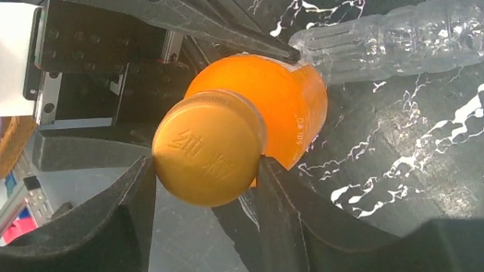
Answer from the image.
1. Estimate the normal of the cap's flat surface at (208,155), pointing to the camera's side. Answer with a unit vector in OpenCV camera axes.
(0.04, 0.22, -0.98)
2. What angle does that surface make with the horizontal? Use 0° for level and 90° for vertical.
35°
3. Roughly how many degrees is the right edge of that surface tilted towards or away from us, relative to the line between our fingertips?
towards by 2°
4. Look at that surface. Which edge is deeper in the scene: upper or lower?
lower
